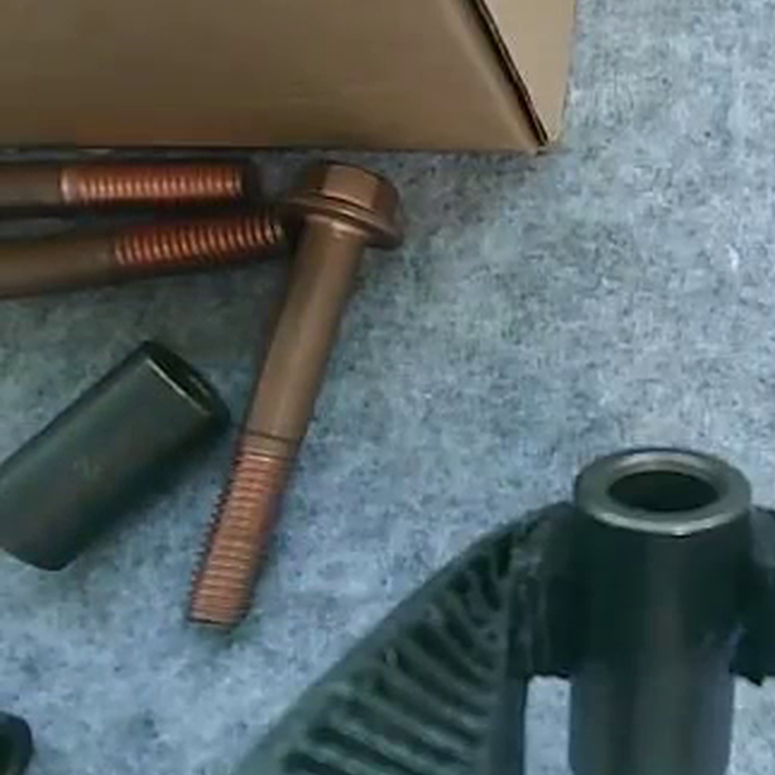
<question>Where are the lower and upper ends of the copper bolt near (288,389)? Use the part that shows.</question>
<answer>(213,625) and (358,168)</answer>
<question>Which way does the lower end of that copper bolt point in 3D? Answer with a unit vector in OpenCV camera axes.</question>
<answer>(-0.26, 0.96, -0.09)</answer>
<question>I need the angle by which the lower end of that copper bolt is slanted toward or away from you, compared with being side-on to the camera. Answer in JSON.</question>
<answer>{"direction": "toward", "degrees": 4}</answer>
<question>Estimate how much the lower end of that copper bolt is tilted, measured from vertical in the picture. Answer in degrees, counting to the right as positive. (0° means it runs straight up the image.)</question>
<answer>-18</answer>
